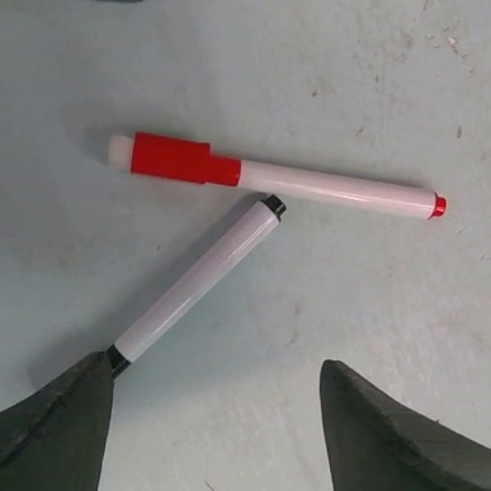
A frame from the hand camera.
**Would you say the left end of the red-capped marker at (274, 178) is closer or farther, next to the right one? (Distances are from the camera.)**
closer

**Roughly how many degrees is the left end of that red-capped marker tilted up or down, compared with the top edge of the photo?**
10° up

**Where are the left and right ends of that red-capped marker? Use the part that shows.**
(109, 149) and (445, 209)

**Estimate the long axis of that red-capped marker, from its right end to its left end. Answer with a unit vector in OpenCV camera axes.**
(-0.96, -0.15, -0.24)

